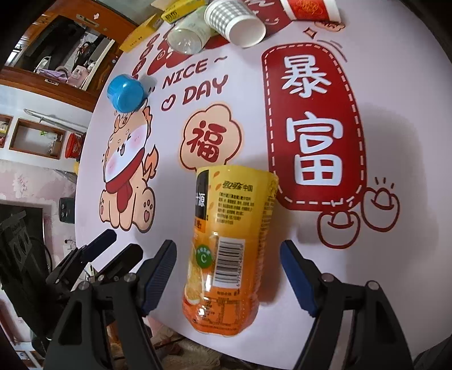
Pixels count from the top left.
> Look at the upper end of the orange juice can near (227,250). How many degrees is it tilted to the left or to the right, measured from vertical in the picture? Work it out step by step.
Ends: upper (236,165); lower (218,334)
Result: right by 6 degrees
